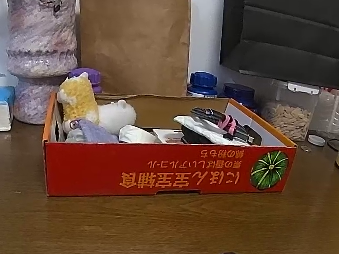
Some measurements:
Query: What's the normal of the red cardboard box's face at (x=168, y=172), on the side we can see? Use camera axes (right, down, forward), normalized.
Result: x=0.25, y=0.40, z=-0.88
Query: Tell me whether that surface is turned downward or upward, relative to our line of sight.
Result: down
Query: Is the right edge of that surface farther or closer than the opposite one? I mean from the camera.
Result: farther
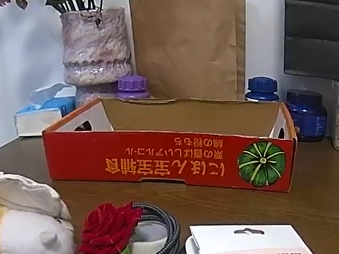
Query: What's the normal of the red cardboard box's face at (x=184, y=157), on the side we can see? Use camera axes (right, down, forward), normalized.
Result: x=-0.19, y=0.31, z=-0.93
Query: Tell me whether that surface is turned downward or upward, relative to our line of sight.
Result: down
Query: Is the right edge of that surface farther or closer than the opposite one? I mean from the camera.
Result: closer
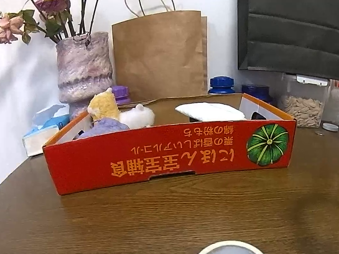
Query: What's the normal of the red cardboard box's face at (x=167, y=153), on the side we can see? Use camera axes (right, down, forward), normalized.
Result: x=0.04, y=0.33, z=-0.94
